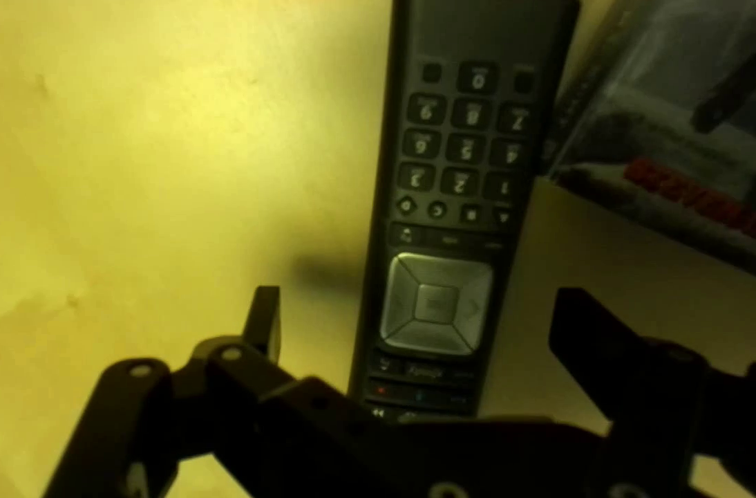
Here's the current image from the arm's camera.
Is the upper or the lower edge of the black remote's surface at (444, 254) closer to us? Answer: Upper.
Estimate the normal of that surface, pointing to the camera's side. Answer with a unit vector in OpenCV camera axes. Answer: (0.02, 0.32, -0.95)
